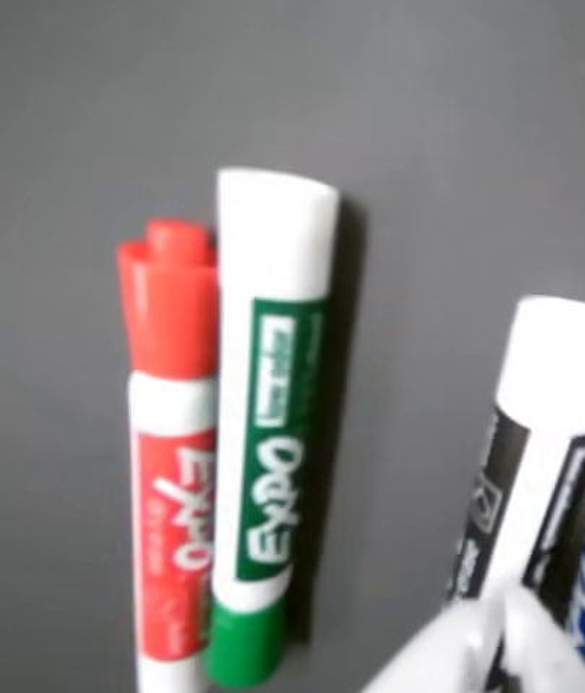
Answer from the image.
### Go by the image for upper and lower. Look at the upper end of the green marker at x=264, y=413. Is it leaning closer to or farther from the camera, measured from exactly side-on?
closer

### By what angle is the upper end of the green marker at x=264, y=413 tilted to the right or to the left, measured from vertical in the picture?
right by 4°

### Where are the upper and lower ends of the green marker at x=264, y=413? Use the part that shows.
x=281, y=173 and x=245, y=686

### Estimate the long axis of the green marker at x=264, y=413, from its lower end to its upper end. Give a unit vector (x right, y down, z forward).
[0.08, -0.92, -0.38]

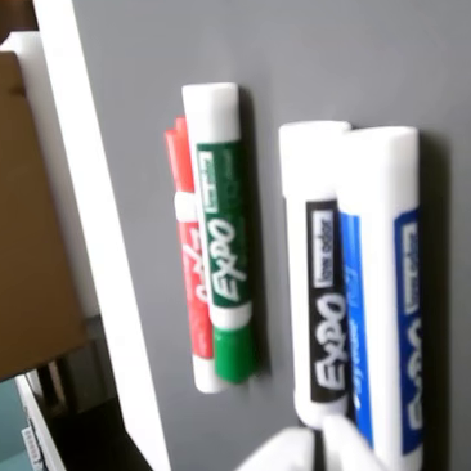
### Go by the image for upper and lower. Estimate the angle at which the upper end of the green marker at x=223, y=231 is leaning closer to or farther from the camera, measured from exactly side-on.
closer by 24°

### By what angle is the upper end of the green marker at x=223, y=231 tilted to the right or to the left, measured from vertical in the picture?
left by 6°

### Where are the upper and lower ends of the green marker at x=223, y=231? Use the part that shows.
x=207, y=84 and x=238, y=382

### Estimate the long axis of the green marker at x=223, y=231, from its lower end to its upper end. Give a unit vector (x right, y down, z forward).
[-0.09, -0.92, -0.37]

